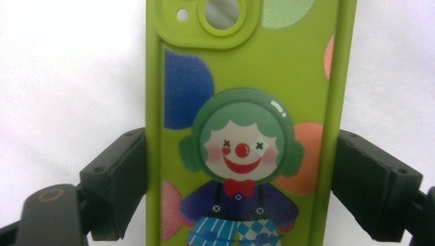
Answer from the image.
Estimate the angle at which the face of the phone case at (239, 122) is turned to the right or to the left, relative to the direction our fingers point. to the left by 1 degree
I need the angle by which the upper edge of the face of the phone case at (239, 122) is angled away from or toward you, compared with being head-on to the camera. toward me by 8 degrees
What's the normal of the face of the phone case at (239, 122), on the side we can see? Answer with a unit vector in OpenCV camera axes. (0.00, 0.14, -0.99)
